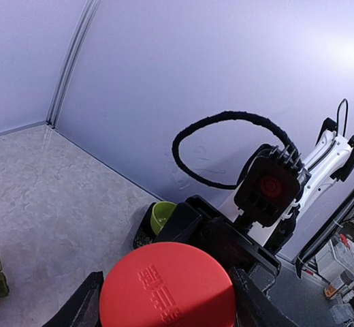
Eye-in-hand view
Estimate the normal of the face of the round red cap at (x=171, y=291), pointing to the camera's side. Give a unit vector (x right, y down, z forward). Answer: [0.03, -0.52, -0.85]
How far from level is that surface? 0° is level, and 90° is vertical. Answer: 40°
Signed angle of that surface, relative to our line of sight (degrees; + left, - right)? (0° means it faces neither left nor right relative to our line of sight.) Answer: -1
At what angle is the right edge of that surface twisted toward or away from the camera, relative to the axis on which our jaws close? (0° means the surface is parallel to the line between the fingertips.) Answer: 0°
